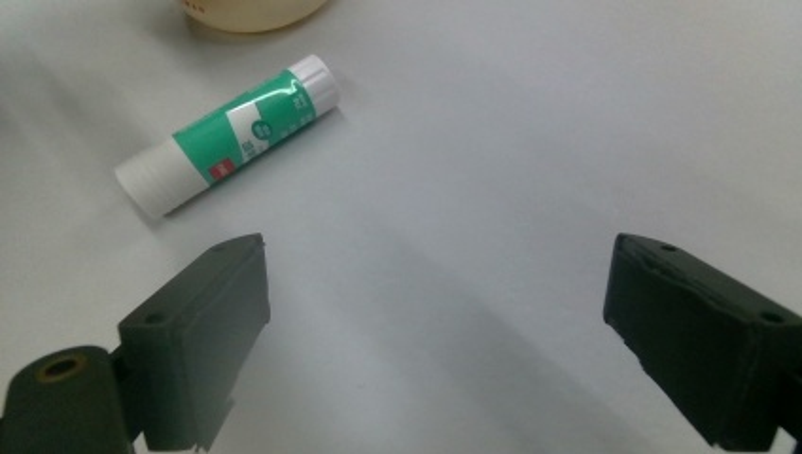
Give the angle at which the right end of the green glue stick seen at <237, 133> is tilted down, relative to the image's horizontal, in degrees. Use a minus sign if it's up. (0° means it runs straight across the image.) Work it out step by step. Ends: right <332, 75>; left <132, 196>
Result: -31
